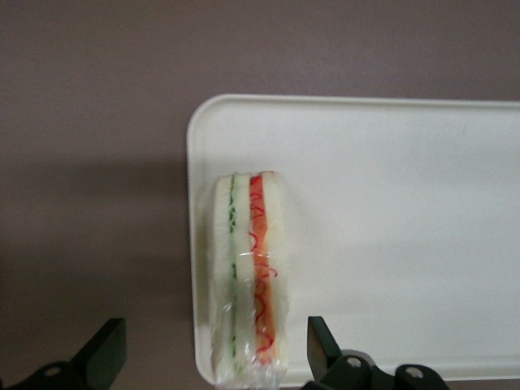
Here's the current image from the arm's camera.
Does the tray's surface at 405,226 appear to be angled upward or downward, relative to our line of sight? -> down
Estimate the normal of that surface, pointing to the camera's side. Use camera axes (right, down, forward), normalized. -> (0.06, 0.20, -0.98)
